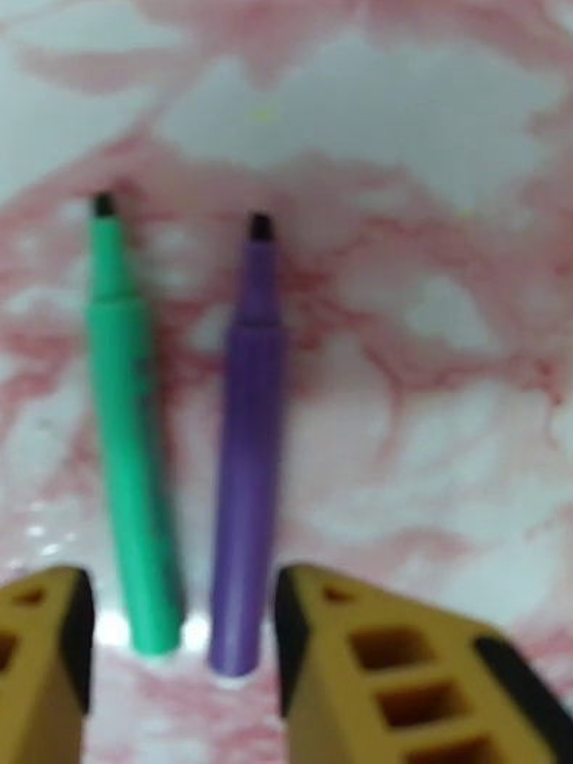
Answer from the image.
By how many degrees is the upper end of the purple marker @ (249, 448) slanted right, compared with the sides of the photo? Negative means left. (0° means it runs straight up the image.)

4

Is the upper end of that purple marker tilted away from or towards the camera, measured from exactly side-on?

Towards the camera

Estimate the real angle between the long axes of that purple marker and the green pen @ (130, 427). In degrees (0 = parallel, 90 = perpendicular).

9°

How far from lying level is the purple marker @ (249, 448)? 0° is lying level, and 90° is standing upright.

4°

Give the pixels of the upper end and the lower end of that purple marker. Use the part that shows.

(260, 213) and (231, 676)

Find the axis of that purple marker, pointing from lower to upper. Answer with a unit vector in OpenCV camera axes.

[0.05, -1.00, -0.09]

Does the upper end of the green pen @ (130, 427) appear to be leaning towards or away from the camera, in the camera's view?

Towards the camera

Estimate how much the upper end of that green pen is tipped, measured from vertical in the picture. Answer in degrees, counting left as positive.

7

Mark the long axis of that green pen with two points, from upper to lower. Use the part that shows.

(105, 193) and (161, 654)

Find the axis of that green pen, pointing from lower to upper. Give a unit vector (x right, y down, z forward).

[-0.10, -0.99, -0.12]

